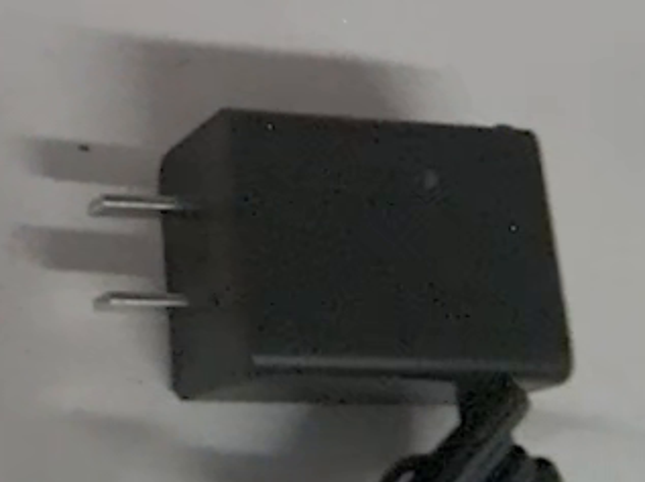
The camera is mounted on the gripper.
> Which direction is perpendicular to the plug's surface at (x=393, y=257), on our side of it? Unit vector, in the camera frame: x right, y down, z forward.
x=0.49, y=-0.24, z=-0.84
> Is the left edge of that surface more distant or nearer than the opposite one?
Nearer.
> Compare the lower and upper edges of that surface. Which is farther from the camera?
Upper.
